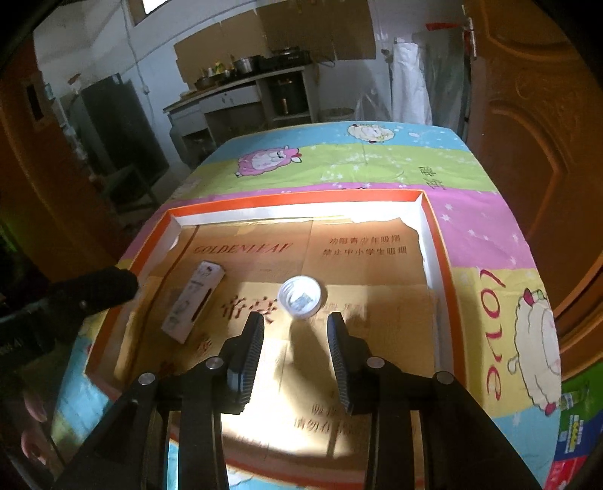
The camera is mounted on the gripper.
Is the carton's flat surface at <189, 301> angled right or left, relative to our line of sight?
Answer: Left.
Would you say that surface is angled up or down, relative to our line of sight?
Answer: Up.
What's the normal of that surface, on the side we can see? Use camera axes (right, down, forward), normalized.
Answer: (-0.16, -0.63, -0.76)
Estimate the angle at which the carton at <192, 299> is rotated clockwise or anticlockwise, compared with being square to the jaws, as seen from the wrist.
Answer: Clockwise by 31 degrees.
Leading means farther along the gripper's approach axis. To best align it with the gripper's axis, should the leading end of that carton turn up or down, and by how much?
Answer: Turn it down by 42 degrees.
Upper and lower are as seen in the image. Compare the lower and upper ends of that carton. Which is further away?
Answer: Upper.
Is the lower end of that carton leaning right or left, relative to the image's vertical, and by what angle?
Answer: Left by 31 degrees.
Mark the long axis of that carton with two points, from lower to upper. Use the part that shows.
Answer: <170, 337> and <215, 262>
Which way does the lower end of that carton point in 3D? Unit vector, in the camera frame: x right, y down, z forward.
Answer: (-0.36, 0.75, -0.56)
